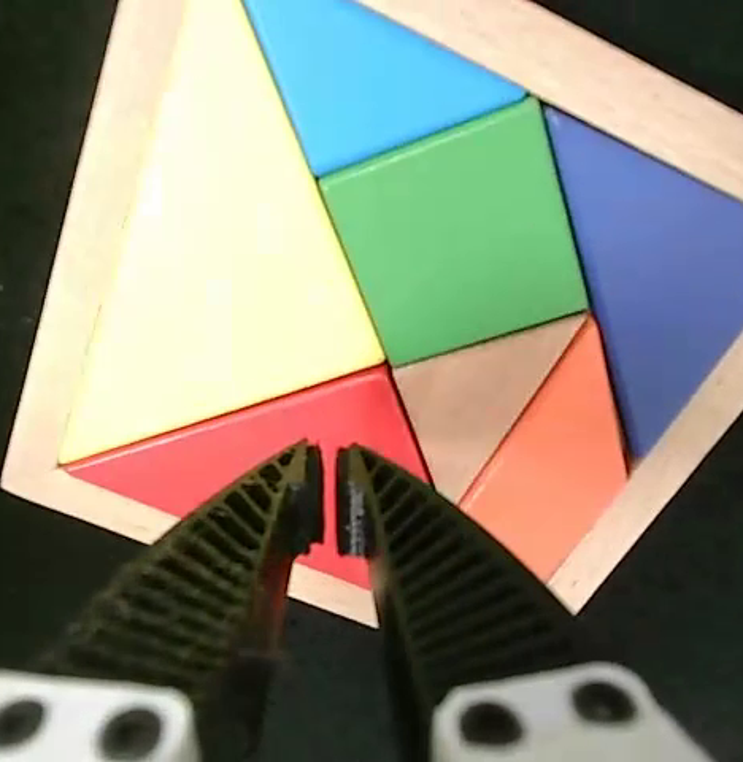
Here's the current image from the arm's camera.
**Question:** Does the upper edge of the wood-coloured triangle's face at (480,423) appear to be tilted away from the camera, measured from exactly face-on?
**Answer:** No.

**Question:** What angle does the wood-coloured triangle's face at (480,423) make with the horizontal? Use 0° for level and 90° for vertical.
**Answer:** 3 deg.

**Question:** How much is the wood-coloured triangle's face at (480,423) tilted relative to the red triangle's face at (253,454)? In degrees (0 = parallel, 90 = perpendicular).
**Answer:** 2 deg.

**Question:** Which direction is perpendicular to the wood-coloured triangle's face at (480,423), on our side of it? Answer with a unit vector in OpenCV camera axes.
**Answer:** (-0.03, 0.43, -0.90)

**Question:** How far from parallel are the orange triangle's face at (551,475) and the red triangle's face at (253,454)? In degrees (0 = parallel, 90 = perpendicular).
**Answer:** 1 deg.

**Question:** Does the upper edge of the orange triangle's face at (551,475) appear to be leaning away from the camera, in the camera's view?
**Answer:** No.

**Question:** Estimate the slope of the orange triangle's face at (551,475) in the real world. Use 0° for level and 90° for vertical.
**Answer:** 2 deg.

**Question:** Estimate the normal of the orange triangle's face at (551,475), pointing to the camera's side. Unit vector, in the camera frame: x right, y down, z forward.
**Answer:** (-0.01, 0.46, -0.89)

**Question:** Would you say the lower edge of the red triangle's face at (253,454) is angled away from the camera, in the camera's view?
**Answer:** Yes.

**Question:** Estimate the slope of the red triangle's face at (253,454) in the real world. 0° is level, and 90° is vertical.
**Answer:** 1 deg.

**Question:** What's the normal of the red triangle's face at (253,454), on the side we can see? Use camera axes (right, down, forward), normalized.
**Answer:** (-0.03, 0.46, -0.89)

